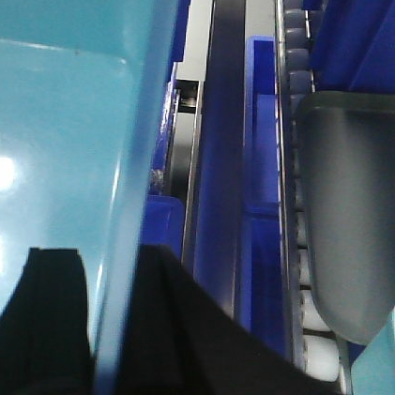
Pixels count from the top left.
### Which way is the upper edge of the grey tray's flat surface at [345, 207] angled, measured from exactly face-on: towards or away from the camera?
away from the camera

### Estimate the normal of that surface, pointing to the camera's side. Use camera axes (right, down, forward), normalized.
(0.04, -0.52, -0.86)

